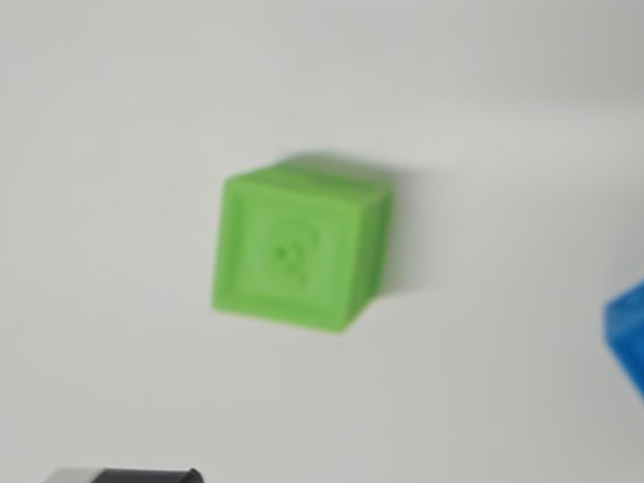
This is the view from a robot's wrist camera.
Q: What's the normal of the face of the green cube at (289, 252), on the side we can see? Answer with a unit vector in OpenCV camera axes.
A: [-0.29, 0.20, -0.94]
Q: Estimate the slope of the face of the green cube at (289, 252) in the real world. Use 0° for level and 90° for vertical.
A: 1 degree
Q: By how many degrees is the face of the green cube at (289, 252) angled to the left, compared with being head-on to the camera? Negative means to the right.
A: 19
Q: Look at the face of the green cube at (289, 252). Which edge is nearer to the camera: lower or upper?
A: Upper
